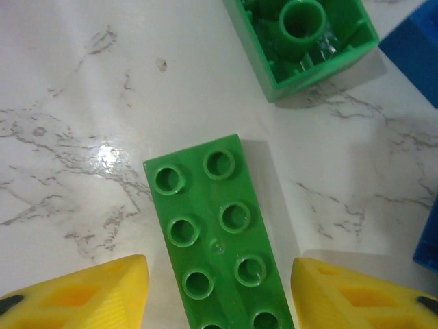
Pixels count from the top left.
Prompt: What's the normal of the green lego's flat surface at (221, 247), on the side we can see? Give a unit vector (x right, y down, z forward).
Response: (-0.10, -0.01, -0.99)

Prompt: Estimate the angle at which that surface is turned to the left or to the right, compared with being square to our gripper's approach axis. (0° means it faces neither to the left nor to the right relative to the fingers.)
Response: to the left by 6 deg

